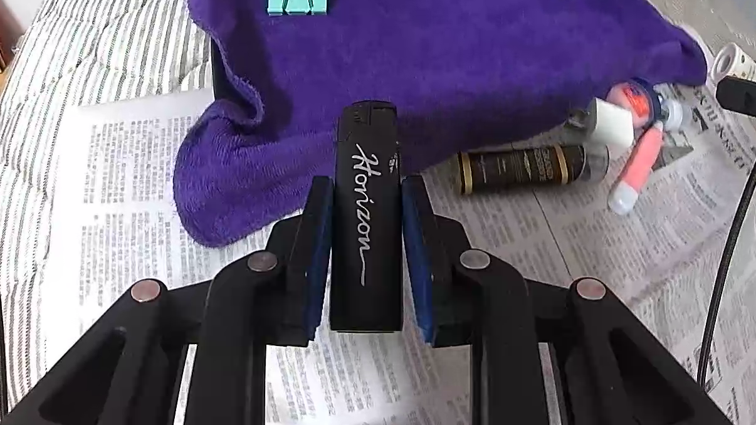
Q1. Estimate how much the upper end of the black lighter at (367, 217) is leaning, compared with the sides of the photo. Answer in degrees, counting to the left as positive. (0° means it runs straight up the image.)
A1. 0

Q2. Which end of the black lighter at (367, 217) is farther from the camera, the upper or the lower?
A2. Upper

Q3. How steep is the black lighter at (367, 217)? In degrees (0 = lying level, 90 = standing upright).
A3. 5 deg

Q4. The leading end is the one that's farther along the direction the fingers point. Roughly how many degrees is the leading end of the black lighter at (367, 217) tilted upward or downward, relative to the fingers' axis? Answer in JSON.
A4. {"direction": "up", "degrees": 41}

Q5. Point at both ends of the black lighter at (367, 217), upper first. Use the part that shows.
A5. (367, 101) and (366, 332)

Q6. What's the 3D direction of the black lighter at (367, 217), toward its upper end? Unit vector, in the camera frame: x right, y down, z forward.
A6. x=-0.01, y=-0.96, z=0.27

